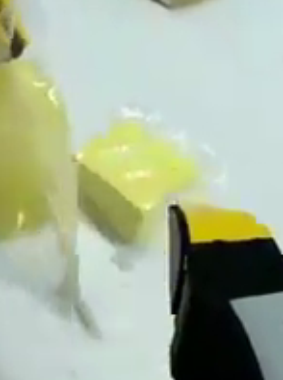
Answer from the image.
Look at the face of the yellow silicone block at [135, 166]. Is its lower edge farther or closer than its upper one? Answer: Closer.
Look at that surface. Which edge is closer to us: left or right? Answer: The left edge.
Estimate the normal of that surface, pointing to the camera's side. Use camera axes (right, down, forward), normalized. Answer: (0.15, -0.63, -0.76)
